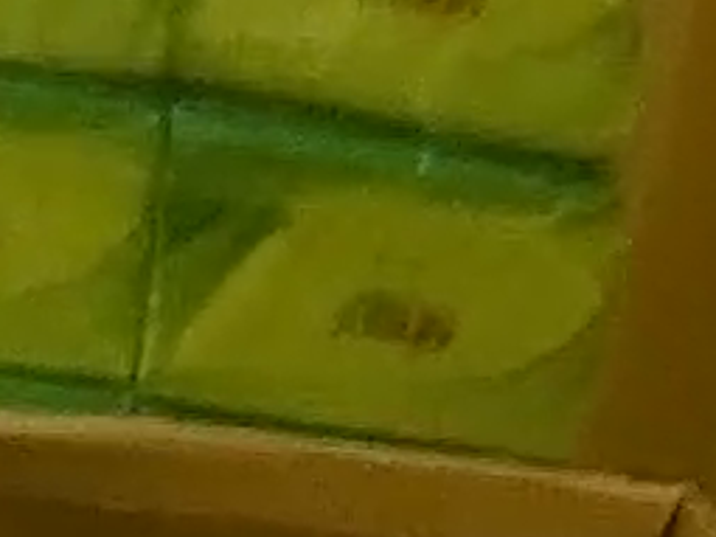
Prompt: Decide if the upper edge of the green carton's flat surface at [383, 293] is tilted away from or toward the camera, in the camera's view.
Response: Toward

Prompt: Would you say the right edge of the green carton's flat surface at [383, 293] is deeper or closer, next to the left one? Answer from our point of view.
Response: Deeper

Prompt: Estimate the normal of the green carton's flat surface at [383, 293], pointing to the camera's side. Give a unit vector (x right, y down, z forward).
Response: [0.22, 0.24, -0.95]

